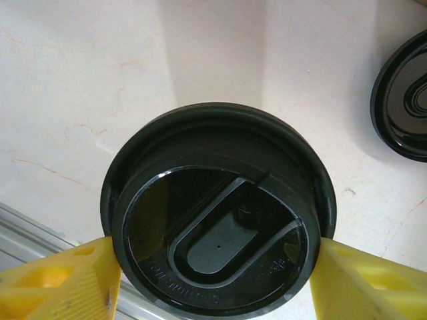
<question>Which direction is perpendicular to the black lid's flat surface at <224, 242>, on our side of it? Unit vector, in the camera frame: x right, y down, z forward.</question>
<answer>x=-0.03, y=0.29, z=-0.96</answer>
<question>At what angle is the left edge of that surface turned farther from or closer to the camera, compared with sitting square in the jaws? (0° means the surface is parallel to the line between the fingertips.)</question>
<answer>farther from the camera by 2°</answer>
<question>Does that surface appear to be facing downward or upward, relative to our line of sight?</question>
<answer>downward</answer>
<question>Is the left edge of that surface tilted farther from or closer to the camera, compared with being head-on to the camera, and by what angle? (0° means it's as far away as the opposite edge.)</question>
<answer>0°</answer>
